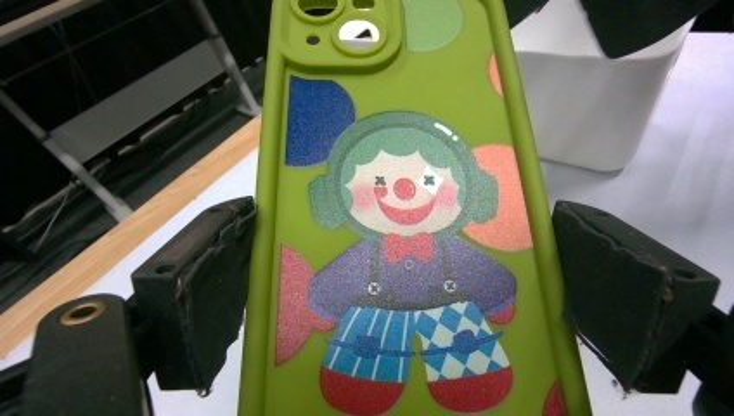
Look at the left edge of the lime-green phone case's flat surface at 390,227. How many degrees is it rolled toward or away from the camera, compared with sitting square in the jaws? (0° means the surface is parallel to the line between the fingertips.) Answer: 1 deg toward
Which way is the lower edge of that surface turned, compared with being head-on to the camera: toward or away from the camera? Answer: toward
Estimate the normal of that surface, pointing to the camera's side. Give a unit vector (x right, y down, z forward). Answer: (0.02, -0.34, -0.94)
